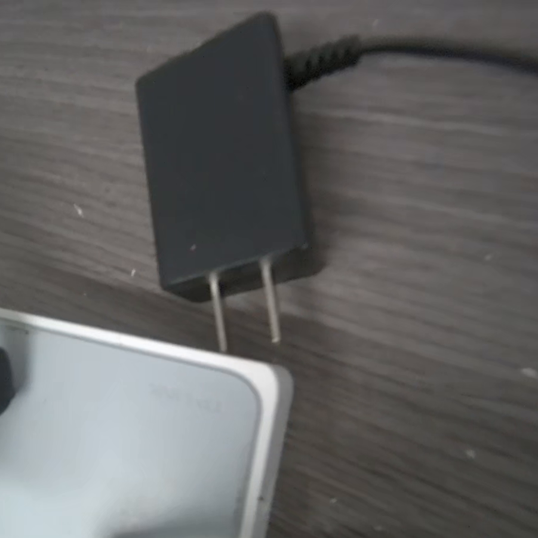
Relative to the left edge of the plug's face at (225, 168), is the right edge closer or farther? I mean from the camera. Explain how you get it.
Normal (right, down, forward): [-0.23, -0.22, -0.95]
Result: Closer.
